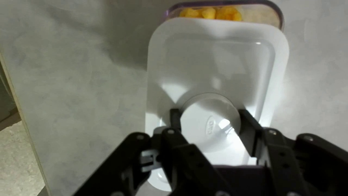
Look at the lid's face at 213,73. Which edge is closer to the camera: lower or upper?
The upper edge.
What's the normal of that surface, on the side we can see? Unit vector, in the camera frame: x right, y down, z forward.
x=0.06, y=0.29, z=-0.96
